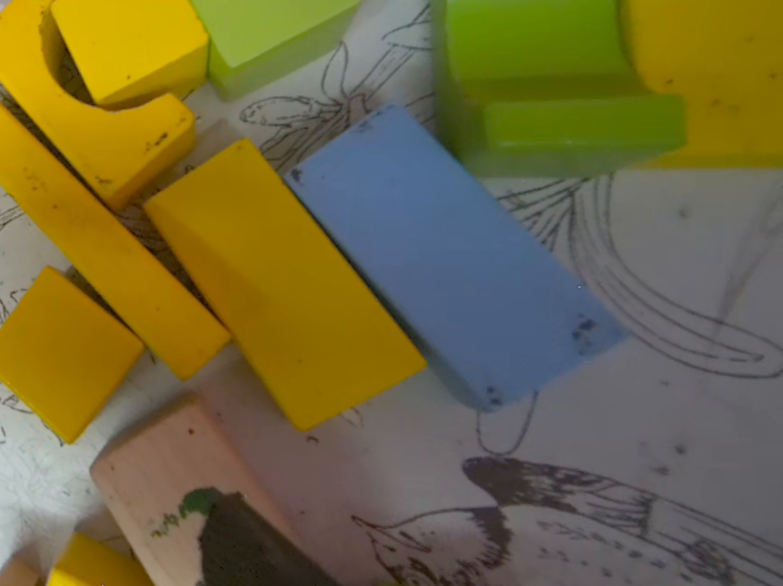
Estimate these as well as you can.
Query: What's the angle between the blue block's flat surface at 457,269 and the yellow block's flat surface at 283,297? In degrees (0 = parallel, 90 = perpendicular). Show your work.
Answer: Normal (right, down, forward): x=0.23, y=-0.05, z=-0.97
Other normal: x=0.25, y=-0.06, z=-0.97
Result: 1 degree
